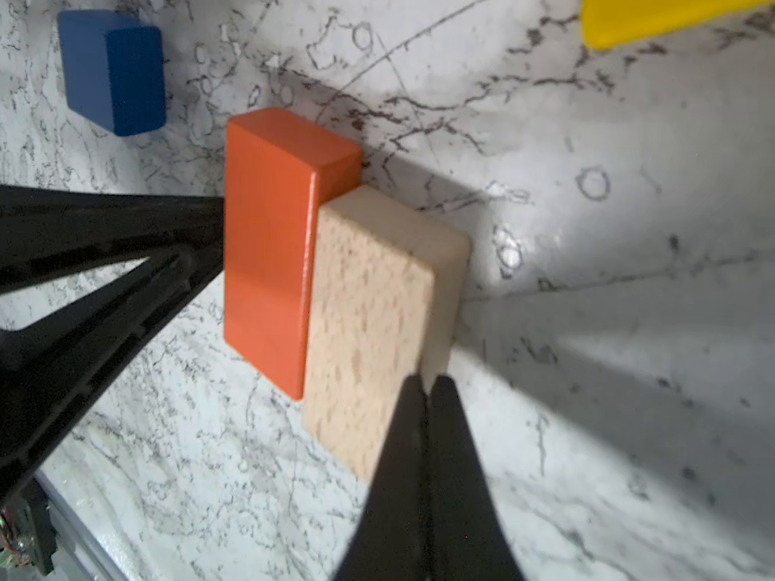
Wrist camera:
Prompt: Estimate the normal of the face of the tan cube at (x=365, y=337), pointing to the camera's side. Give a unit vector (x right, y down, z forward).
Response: [-0.61, 0.42, -0.67]

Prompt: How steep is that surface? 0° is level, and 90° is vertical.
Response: 1 degree

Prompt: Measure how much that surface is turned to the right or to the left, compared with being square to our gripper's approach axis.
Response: 34 degrees left

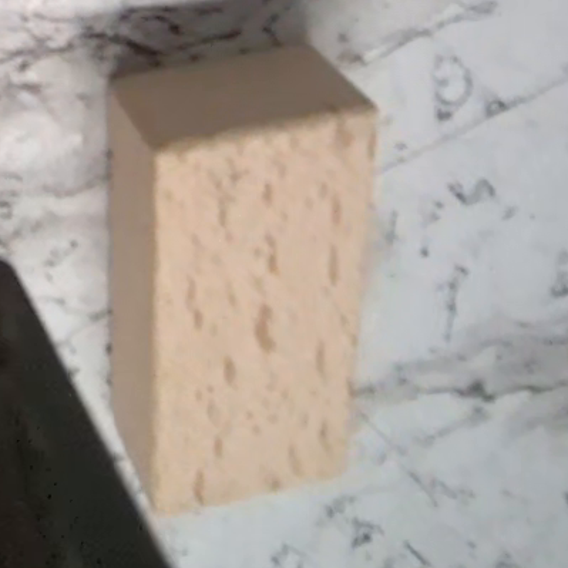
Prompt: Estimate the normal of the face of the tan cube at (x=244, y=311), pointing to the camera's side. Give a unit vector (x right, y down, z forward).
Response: [0.48, 0.64, -0.60]

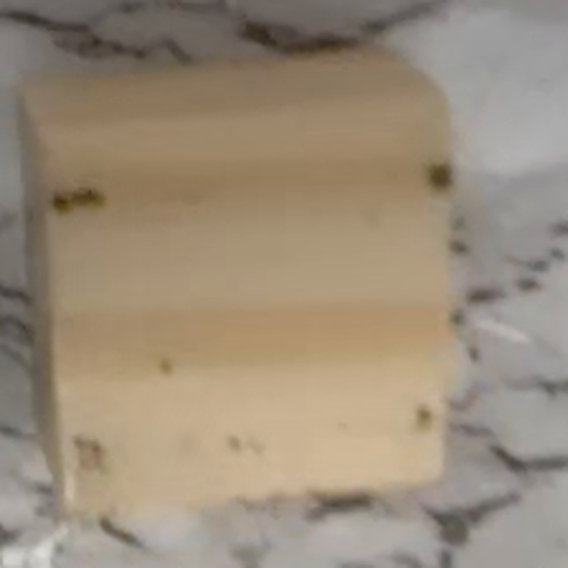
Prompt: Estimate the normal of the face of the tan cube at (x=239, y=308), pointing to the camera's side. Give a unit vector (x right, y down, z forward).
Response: [0.26, 0.36, -0.90]

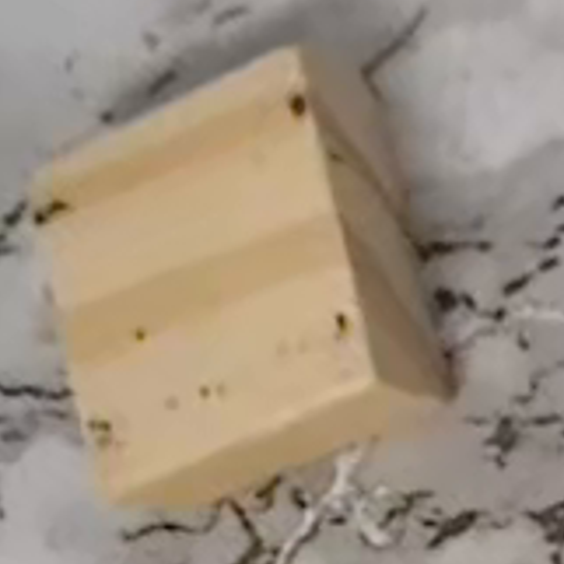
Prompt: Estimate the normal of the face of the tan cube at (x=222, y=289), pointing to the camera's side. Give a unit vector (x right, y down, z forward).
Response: [-0.53, -0.16, -0.83]

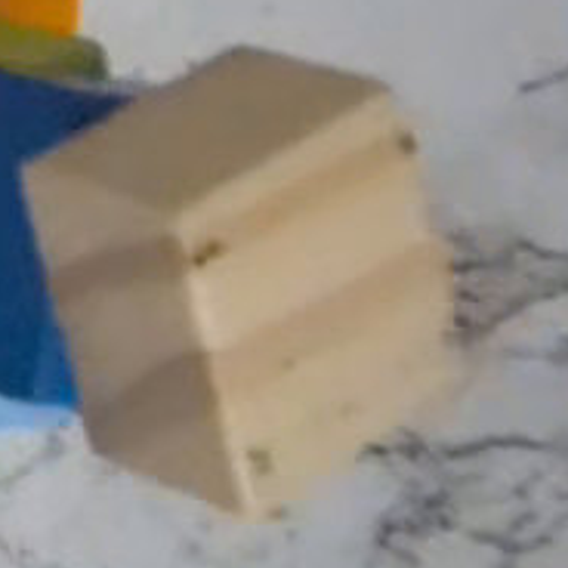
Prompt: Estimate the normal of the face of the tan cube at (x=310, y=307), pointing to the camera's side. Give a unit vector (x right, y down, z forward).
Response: [0.82, 0.22, -0.53]

